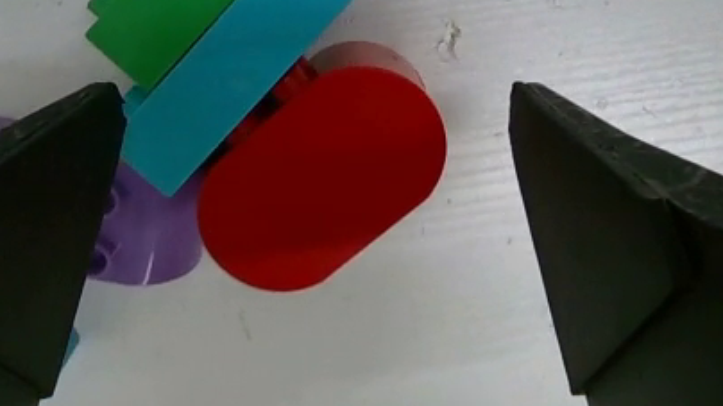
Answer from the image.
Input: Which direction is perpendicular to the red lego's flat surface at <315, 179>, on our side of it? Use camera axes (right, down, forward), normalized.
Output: [0.04, 0.40, -0.92]
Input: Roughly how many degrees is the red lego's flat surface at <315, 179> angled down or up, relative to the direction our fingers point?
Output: 42° up.
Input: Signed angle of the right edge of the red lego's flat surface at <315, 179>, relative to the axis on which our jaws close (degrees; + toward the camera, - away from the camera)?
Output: 0
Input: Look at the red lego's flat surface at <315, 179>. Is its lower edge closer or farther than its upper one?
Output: Farther.
